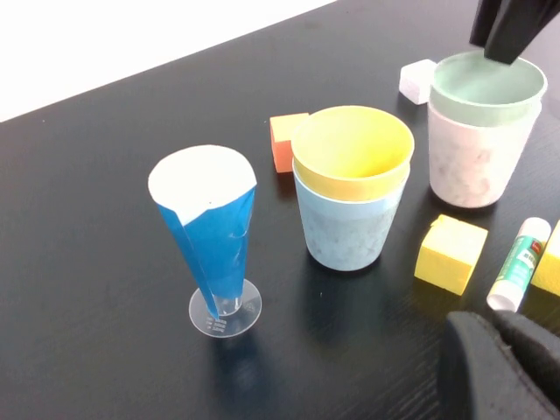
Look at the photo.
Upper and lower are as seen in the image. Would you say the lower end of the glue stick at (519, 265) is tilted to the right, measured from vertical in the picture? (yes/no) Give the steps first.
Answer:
Ends: lower (499, 312); upper (539, 218)
Result: no
